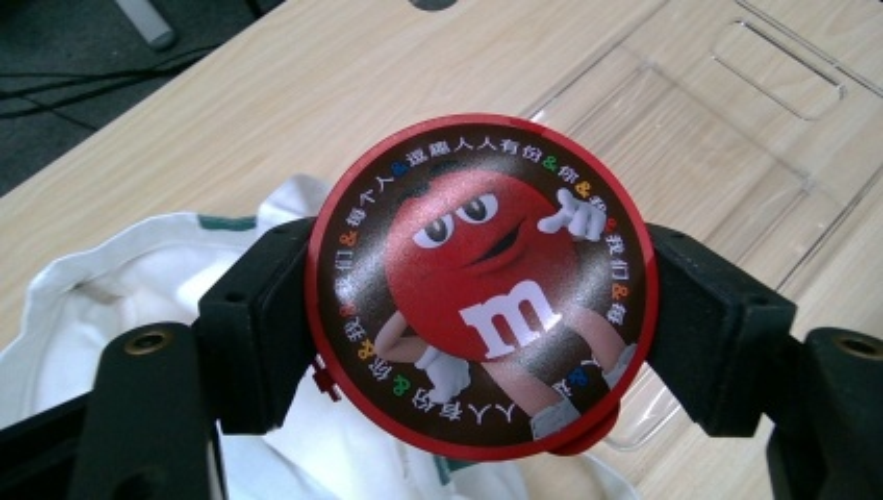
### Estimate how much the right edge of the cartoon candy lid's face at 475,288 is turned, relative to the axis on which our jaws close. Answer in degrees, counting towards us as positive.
0

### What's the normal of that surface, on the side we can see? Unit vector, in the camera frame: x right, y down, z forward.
(0.01, -0.16, -0.99)

